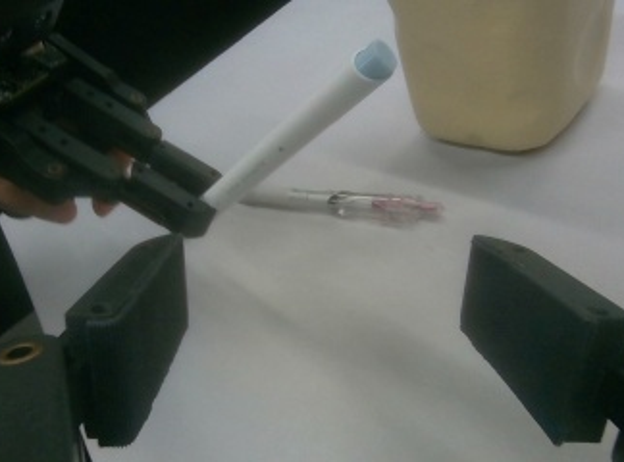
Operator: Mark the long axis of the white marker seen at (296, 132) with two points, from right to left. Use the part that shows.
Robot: (392, 52) and (209, 206)
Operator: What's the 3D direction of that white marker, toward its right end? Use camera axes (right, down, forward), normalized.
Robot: [0.62, -0.33, -0.71]
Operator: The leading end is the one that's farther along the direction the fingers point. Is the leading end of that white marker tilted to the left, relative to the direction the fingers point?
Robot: yes
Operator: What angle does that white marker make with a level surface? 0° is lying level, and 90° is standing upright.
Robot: 29°
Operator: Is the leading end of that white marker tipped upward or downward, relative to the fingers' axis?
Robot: down
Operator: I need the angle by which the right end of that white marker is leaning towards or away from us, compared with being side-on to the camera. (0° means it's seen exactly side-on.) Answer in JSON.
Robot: {"direction": "towards", "degrees": 43}
